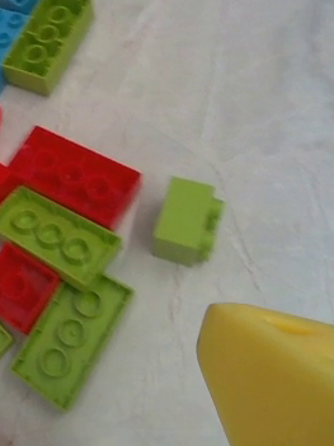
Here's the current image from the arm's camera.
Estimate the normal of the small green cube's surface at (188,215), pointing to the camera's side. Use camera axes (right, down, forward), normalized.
x=0.06, y=-0.29, z=-0.95
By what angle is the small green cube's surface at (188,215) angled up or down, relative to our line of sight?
up by 18°
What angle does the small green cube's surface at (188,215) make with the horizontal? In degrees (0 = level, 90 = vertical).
2°
